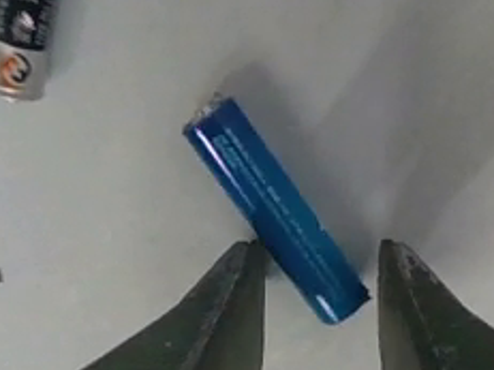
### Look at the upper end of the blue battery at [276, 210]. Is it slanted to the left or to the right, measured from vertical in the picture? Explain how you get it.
Ends: upper [203, 105]; lower [349, 315]
Result: To the left

